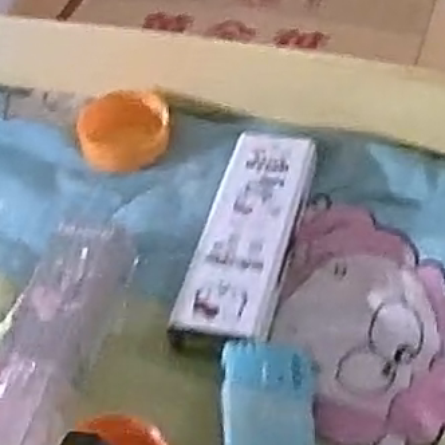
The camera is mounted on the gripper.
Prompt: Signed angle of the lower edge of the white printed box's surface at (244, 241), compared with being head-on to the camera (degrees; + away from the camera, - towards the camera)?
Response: -42

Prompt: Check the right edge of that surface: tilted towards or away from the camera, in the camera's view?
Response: towards the camera

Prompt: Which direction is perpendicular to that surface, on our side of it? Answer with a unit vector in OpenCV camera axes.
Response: [-0.13, -0.68, -0.72]

